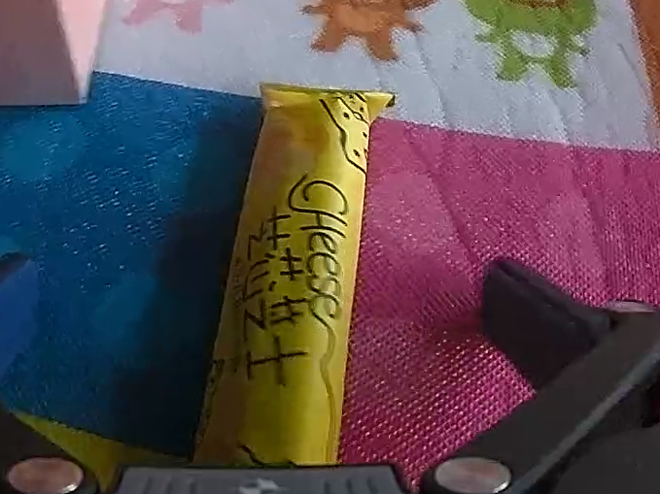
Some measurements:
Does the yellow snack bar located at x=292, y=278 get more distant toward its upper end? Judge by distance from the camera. Yes
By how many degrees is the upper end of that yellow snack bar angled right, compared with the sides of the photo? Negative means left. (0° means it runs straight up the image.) 9
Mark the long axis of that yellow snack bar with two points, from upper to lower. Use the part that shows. x=320, y=82 and x=260, y=473
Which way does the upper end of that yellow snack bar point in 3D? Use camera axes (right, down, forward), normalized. (0.10, -0.85, 0.52)
